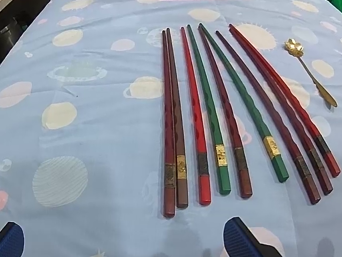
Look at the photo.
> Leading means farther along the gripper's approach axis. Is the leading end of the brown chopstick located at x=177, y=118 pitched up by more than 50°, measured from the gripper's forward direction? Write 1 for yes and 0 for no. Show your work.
Ends: upper x=167, y=28; lower x=182, y=208
Axis, lower to upper (right, down, forward): x=-0.04, y=-0.78, z=0.63
Fingers: x=-0.20, y=-0.18, z=0.96
Result: 0
